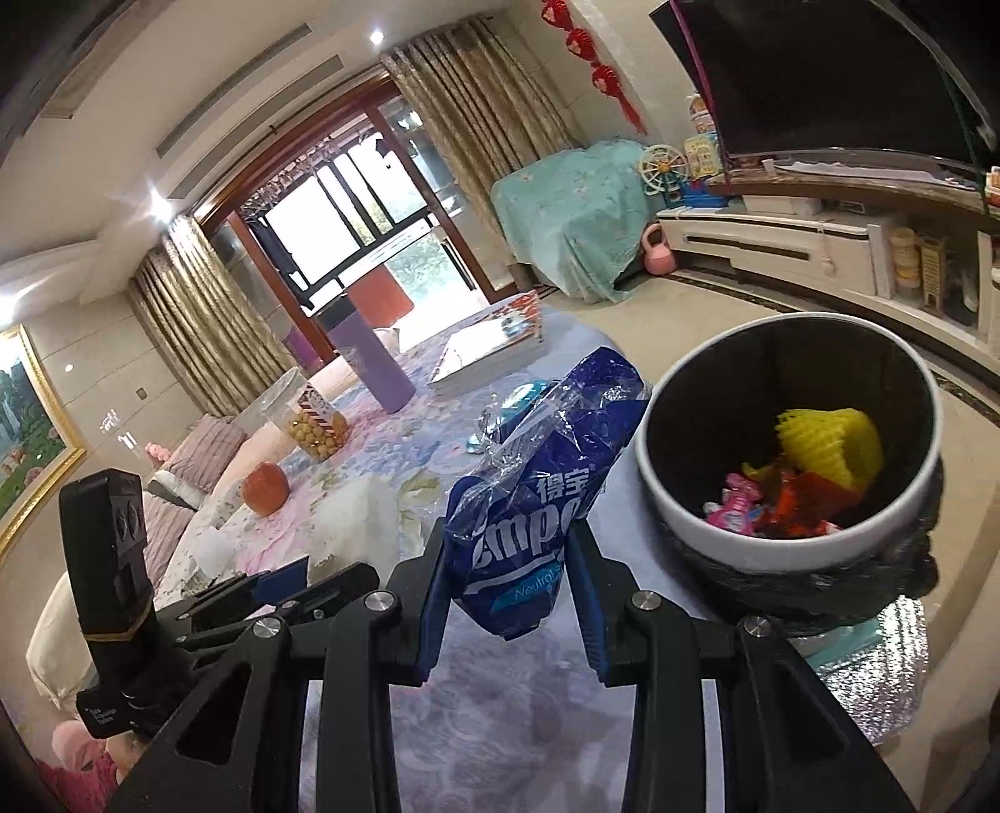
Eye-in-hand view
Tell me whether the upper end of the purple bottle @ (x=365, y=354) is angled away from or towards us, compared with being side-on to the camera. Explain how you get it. Ends: upper (x=327, y=304); lower (x=405, y=405)
Axis, lower to upper (right, down, forward): [-0.50, -0.74, -0.45]
Result: Towards
